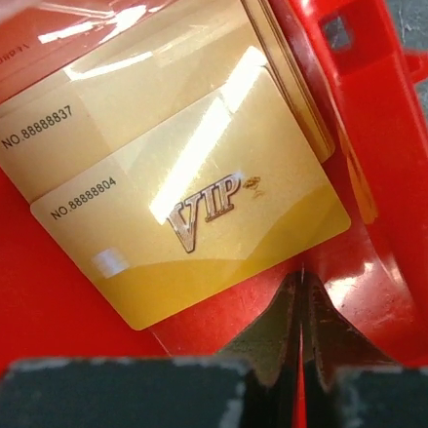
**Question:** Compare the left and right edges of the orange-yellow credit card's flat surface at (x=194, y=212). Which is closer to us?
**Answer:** Right

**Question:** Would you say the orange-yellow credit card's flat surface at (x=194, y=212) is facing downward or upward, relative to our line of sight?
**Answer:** Down

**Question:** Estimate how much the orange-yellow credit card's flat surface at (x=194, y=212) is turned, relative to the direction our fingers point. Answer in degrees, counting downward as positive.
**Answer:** -26

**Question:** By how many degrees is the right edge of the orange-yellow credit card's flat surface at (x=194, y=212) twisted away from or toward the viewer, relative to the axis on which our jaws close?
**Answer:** Away by 3°

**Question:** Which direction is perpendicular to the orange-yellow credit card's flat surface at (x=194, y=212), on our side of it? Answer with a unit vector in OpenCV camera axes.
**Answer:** (-0.15, 0.38, -0.91)

